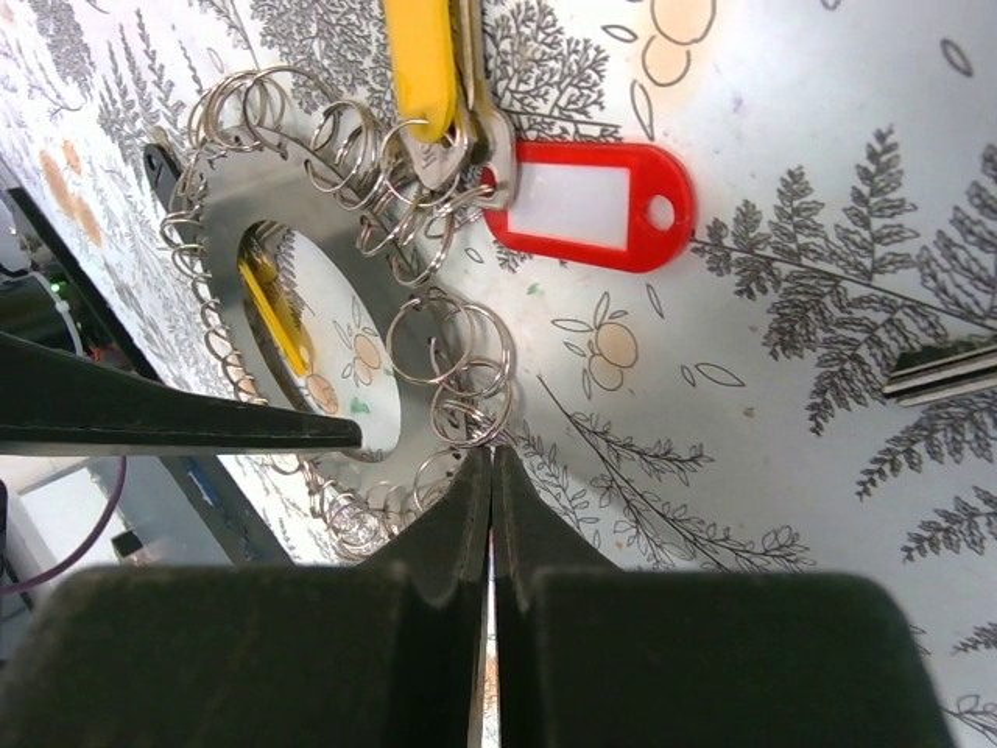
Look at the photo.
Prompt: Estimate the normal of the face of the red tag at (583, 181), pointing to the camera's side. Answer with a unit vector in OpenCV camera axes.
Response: x=-0.67, y=0.43, z=-0.61

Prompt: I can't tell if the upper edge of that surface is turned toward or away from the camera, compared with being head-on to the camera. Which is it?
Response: Toward.

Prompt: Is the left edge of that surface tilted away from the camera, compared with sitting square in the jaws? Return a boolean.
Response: True

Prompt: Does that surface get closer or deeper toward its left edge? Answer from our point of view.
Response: Deeper.

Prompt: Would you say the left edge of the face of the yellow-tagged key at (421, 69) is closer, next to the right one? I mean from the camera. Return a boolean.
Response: False

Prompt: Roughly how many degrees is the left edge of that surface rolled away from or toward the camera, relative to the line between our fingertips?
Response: Away by 45°.

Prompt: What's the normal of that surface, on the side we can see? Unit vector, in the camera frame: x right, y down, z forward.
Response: x=-0.71, y=0.33, z=-0.62

